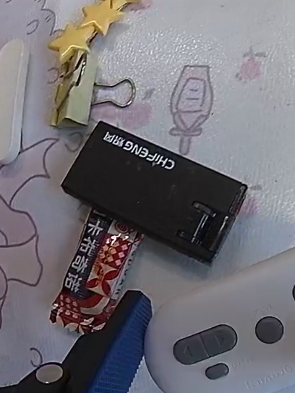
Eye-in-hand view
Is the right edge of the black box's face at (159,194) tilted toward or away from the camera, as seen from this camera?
Toward.

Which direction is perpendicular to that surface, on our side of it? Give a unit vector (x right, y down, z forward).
x=-0.26, y=-0.17, z=-0.95

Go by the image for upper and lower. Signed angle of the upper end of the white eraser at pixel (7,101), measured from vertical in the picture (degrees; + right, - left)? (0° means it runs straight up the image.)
6

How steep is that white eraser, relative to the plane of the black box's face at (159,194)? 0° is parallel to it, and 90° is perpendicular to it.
2°.

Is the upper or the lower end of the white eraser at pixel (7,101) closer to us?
Lower.

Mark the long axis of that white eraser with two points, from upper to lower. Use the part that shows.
(16,39) and (3,163)

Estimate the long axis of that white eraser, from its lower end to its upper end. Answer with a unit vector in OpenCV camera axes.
x=-0.07, y=-0.98, z=0.17

